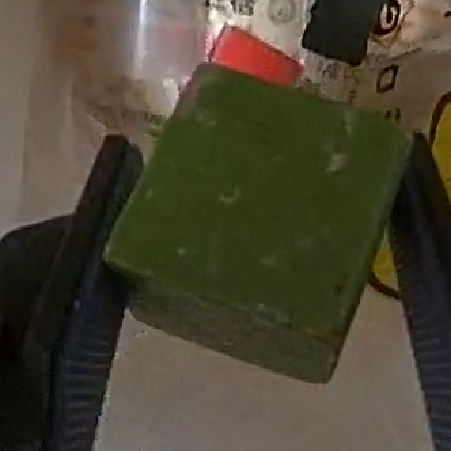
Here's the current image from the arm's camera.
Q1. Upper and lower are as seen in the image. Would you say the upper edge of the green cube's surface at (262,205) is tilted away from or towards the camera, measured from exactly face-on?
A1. Away from the camera.

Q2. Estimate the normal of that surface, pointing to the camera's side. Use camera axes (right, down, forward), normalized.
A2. [-0.06, -0.34, -0.94]

